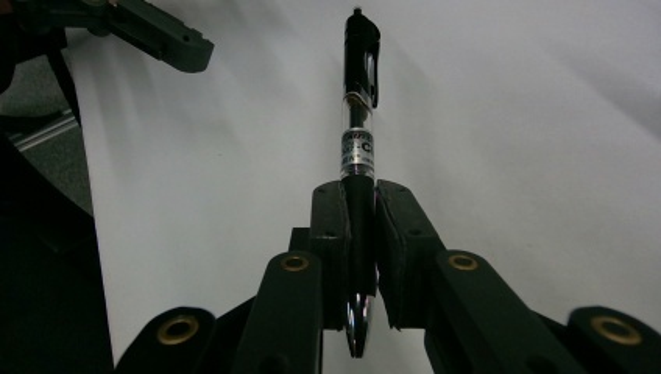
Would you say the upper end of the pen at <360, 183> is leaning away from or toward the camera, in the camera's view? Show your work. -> Ends: upper <360, 8>; lower <359, 356>
Axis, lower to upper (right, down, forward): (0.04, -0.88, 0.48)
Result: away
